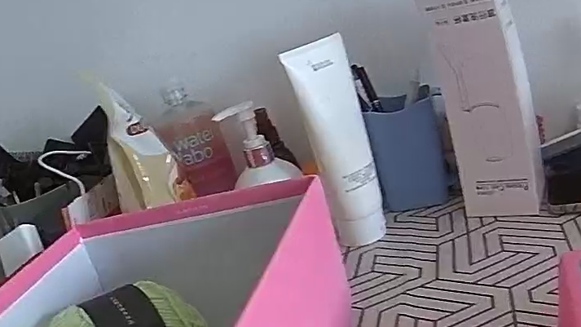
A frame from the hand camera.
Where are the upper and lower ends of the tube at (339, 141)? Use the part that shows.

(311, 39) and (362, 245)

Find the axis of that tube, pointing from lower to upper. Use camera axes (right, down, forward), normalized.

x=-0.24, y=-0.95, z=-0.19

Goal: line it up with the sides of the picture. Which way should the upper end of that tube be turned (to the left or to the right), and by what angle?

Turn it right by 14 deg.

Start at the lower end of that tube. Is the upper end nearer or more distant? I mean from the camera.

Nearer.

